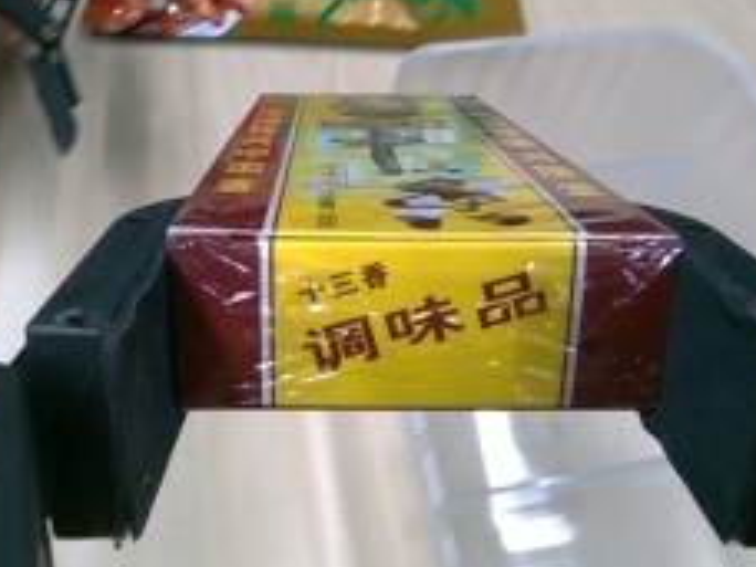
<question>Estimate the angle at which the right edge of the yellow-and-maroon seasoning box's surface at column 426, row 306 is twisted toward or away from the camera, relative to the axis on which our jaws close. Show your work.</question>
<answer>Normal (right, down, forward): x=0.09, y=0.36, z=-0.93
Line between the fingertips: x=1.00, y=0.00, z=0.07
Result: Away from the camera by 1 deg</answer>
